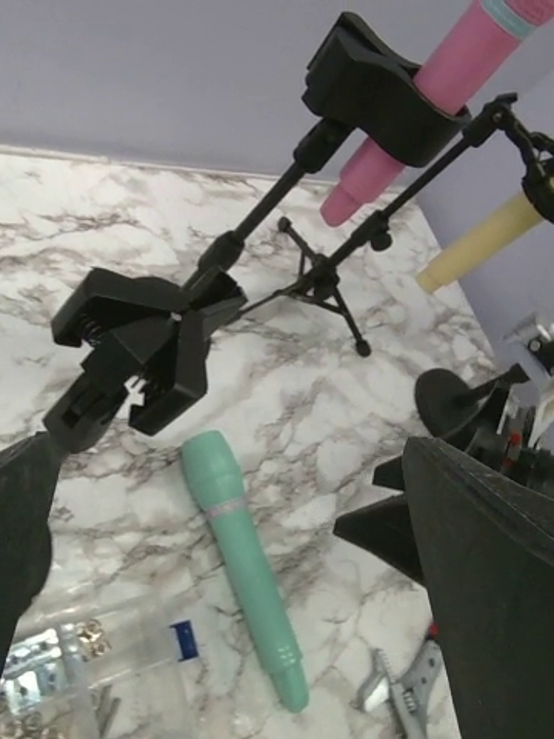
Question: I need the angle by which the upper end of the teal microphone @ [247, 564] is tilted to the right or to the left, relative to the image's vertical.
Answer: left by 20°

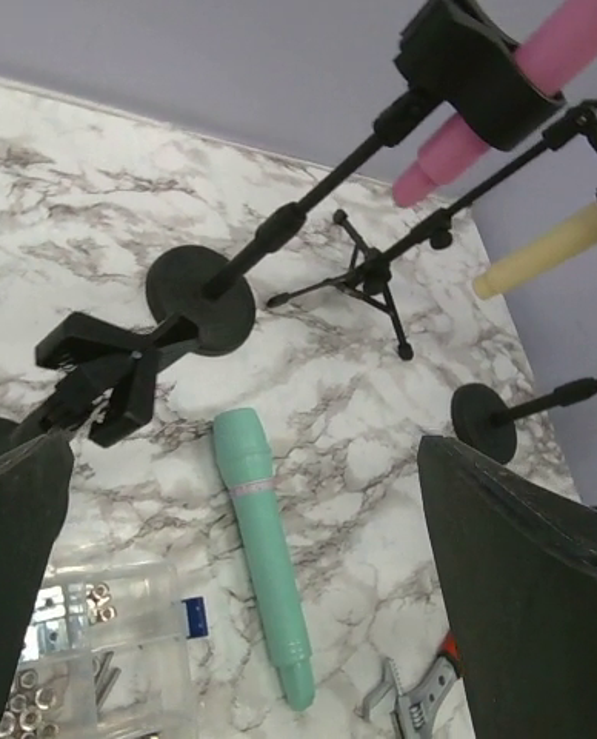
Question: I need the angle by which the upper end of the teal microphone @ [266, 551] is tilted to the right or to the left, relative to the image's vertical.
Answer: left by 13°

